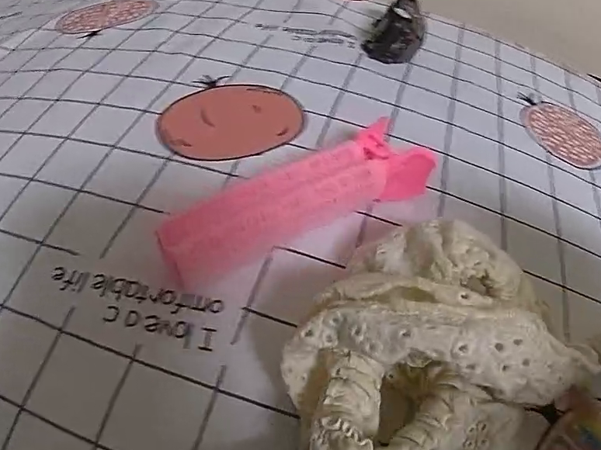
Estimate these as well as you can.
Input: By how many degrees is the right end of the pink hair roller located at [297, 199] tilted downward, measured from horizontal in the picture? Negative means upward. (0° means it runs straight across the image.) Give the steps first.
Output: Ends: right [430, 143]; left [169, 264]
Result: -25
